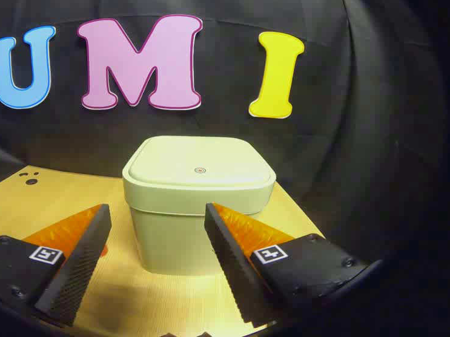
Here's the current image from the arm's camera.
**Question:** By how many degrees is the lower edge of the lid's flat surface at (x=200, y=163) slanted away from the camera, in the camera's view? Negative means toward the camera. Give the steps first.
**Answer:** Normal (right, down, forward): x=0.11, y=-0.89, z=-0.45
Result: -64

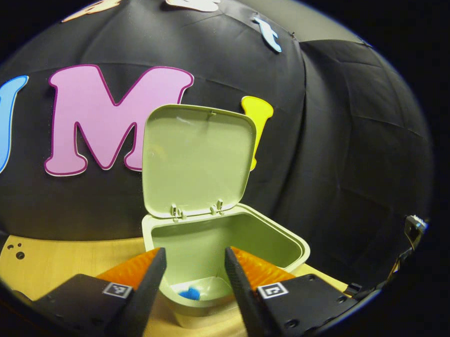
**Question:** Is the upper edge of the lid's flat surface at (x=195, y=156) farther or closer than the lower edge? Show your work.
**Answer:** Normal (right, down, forward): x=0.53, y=0.28, z=-0.80
Result: closer

